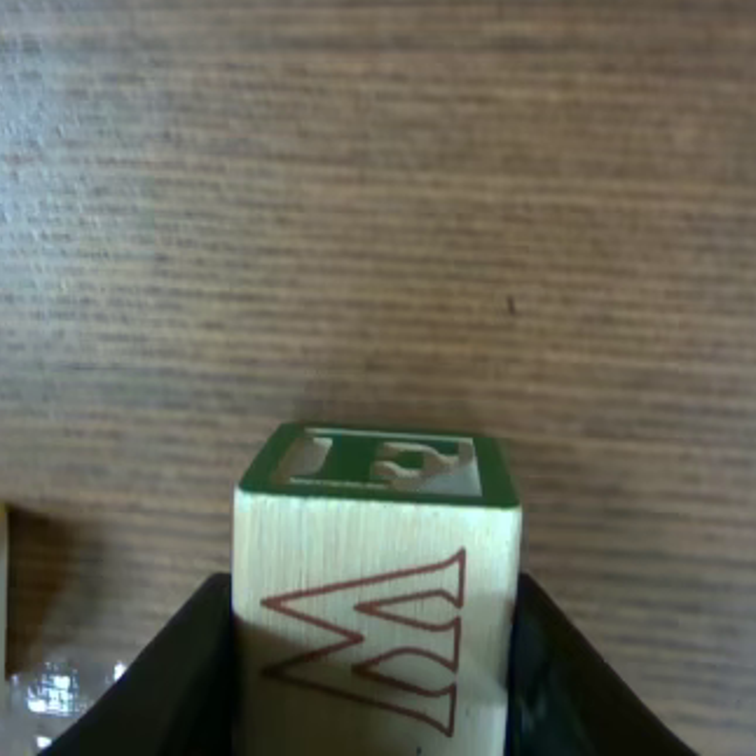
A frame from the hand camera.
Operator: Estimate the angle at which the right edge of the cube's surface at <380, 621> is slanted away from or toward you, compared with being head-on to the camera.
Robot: 2° toward me
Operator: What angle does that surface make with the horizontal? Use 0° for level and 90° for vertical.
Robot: 3°
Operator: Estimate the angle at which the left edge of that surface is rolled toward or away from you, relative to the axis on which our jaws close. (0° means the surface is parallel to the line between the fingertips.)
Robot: 2° away from me
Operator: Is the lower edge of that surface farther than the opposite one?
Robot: yes
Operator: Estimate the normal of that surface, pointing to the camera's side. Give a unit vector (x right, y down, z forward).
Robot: x=-0.04, y=0.19, z=-0.98
